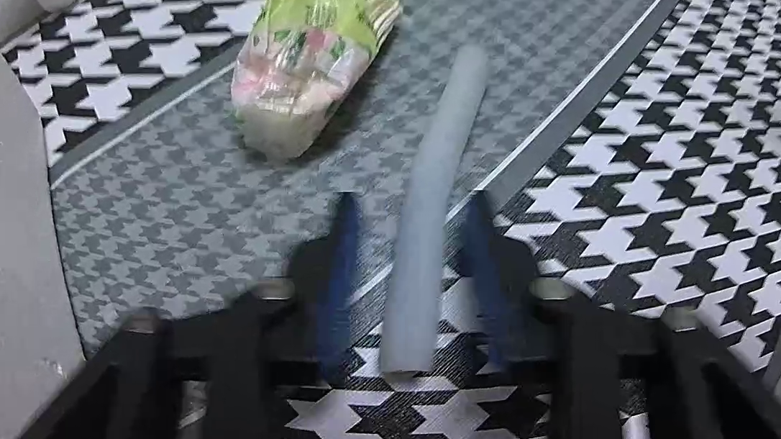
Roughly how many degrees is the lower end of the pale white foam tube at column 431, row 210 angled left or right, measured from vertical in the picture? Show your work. Ends: lower column 390, row 373; upper column 467, row 44
Result: 13 degrees left
